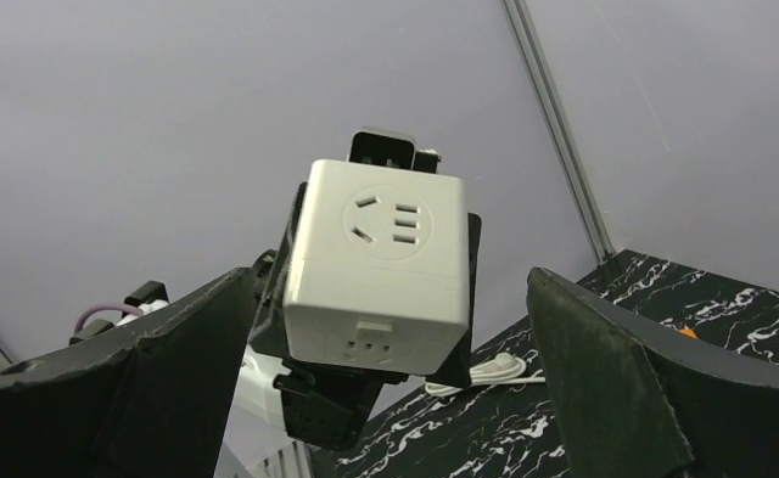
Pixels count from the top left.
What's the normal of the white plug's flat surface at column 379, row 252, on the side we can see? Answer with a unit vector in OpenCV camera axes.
[0.10, -0.51, -0.86]
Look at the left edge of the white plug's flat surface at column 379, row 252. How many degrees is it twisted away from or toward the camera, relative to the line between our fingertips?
7 degrees toward the camera.
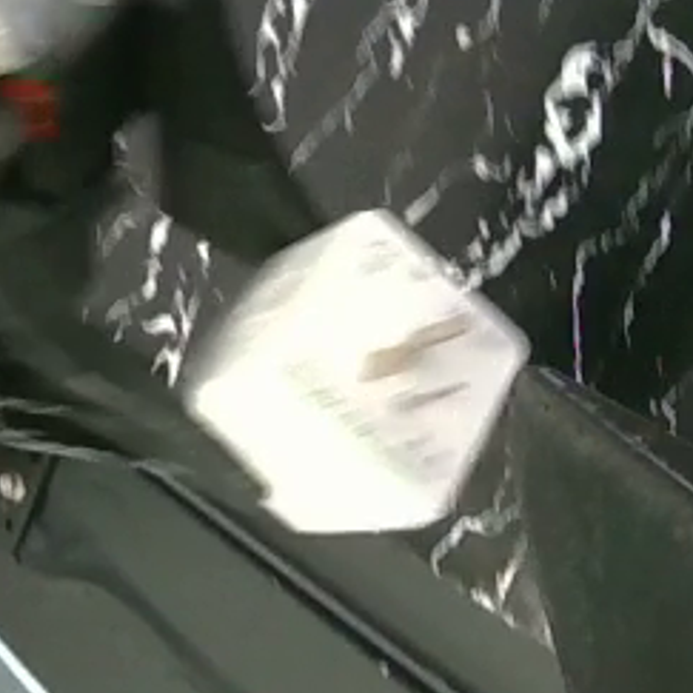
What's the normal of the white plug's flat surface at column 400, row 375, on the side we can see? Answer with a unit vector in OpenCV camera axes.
[0.50, -0.17, -0.85]
